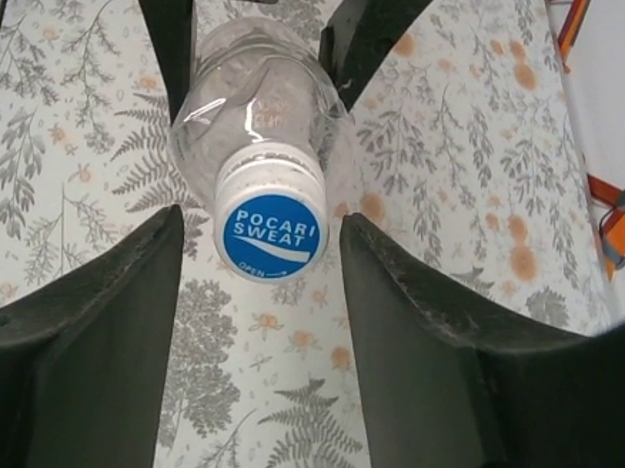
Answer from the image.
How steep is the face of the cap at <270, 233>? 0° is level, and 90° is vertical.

46 degrees

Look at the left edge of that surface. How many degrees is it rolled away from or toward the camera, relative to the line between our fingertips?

toward by 3 degrees

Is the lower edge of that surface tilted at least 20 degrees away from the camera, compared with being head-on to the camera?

yes

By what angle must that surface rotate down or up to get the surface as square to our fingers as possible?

turn it down by 30 degrees

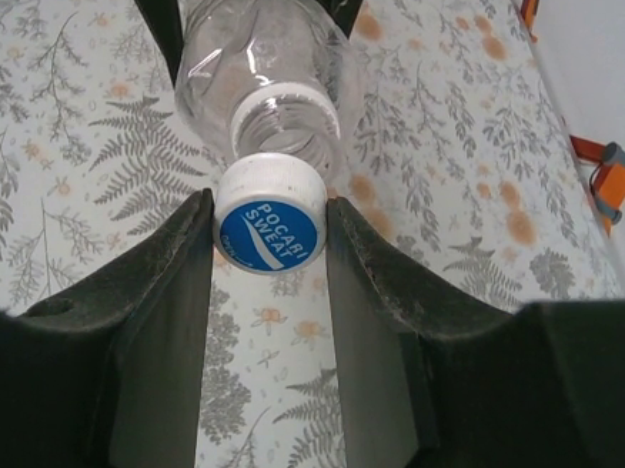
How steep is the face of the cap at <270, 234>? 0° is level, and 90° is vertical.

61 degrees

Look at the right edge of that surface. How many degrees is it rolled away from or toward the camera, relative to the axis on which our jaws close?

away by 1 degree

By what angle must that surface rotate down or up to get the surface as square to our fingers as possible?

turn it down by 20 degrees

